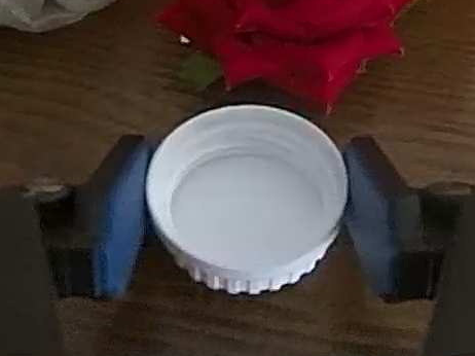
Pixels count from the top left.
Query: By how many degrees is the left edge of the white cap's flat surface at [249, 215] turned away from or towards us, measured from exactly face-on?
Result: 4 degrees away
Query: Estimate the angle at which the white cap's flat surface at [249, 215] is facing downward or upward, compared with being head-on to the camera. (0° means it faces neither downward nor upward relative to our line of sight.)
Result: 32 degrees up
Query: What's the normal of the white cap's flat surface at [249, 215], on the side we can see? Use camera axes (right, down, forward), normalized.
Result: (-0.06, -0.57, -0.82)
